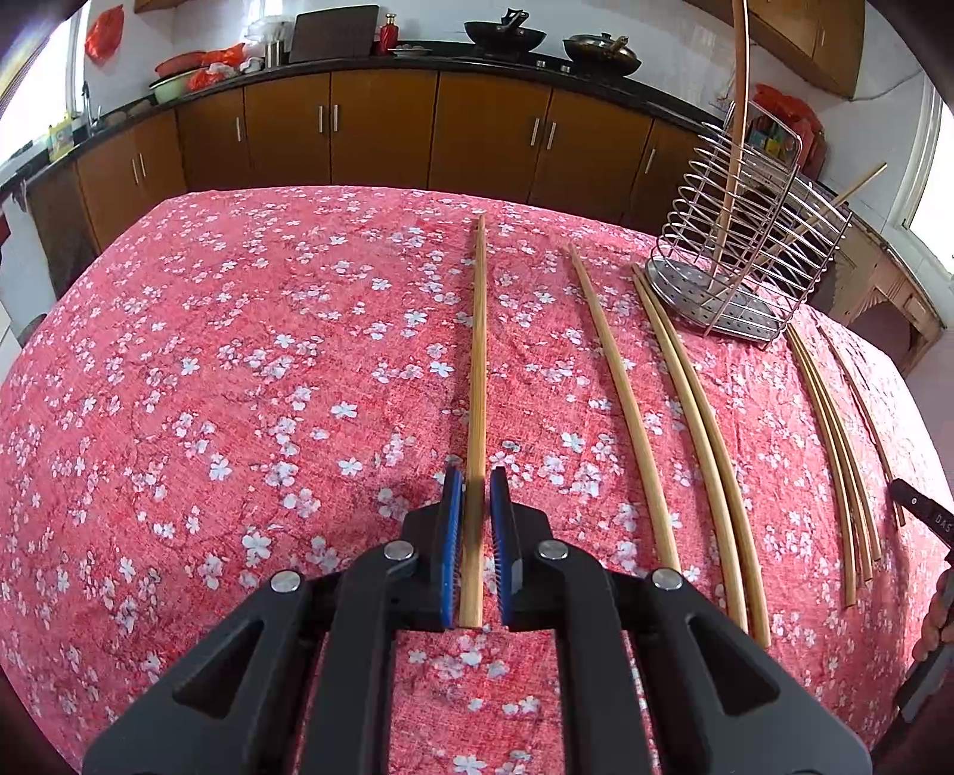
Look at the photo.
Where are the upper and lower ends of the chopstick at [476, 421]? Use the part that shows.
[482, 213] and [470, 627]
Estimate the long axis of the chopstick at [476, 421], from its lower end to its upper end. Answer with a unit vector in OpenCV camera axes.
x=0.02, y=-0.77, z=0.63
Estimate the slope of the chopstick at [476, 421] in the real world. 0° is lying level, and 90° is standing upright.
0 degrees.
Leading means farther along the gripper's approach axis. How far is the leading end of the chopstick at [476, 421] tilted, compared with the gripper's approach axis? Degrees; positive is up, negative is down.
35
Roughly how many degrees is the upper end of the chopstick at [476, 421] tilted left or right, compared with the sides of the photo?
Right by 2 degrees.
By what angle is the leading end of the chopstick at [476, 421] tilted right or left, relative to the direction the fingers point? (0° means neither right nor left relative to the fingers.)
Right by 2 degrees.
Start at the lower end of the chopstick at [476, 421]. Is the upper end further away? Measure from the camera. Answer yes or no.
Yes.
